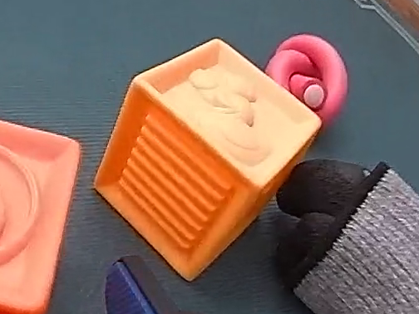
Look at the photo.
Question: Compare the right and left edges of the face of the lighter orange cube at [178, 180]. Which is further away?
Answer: left

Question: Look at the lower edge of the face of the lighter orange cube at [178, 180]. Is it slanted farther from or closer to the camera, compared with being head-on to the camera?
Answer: farther

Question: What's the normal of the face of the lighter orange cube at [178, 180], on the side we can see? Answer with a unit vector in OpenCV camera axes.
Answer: x=-0.52, y=0.39, z=-0.76

